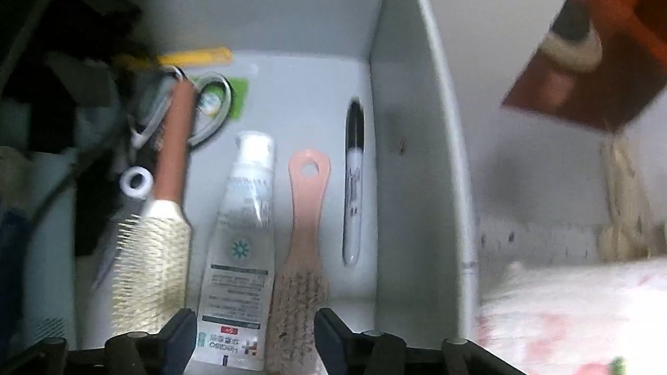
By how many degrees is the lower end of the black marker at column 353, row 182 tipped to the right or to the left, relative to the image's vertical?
To the left by 1 degree.

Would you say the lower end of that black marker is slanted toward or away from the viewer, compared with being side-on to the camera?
Toward the viewer.

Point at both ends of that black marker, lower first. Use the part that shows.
column 350, row 266 and column 353, row 98

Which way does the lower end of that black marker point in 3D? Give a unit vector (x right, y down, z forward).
[-0.04, 0.94, -0.34]

